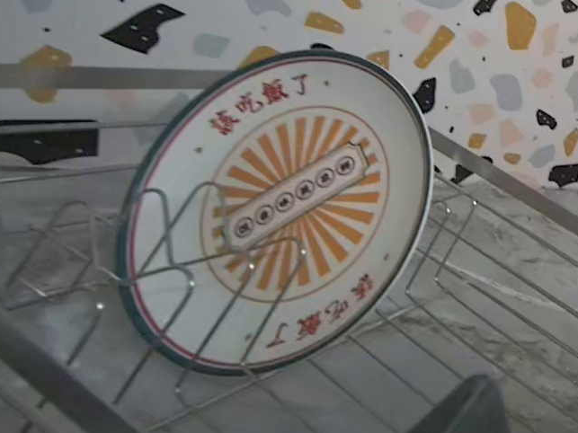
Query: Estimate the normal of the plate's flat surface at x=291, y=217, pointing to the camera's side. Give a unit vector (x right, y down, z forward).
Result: [-0.59, -0.21, -0.78]
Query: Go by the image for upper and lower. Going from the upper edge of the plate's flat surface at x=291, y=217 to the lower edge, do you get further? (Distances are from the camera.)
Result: no
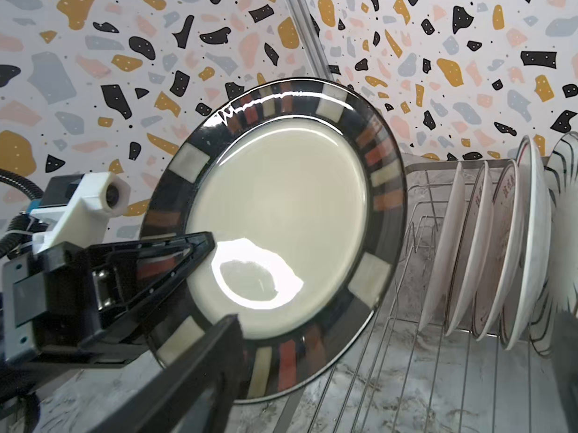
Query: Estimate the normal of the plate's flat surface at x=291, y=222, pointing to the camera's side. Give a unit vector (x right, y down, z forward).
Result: [-0.56, -0.16, -0.81]
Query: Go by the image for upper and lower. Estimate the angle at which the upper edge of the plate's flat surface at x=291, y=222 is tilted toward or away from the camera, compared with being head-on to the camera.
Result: away by 10°
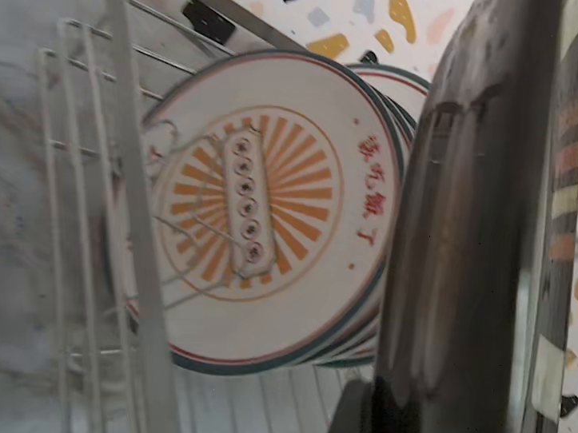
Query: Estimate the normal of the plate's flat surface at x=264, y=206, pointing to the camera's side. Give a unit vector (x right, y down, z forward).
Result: [-0.32, -0.27, -0.91]
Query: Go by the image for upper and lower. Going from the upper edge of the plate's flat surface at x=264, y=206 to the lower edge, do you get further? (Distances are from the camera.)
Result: no
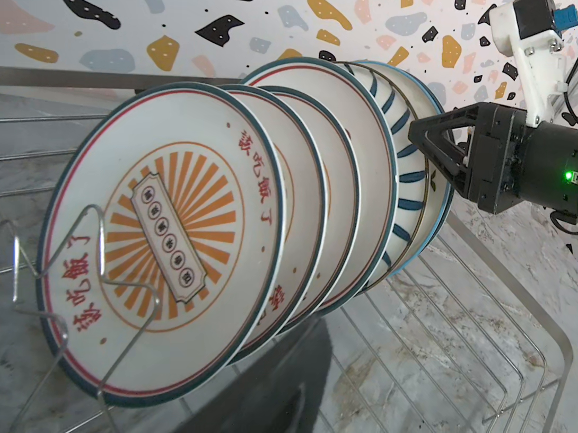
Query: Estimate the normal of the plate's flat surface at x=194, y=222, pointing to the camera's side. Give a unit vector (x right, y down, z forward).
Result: [-0.66, -0.01, -0.75]
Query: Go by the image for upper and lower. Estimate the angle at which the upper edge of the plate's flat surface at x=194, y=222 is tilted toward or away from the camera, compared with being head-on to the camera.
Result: away by 2°
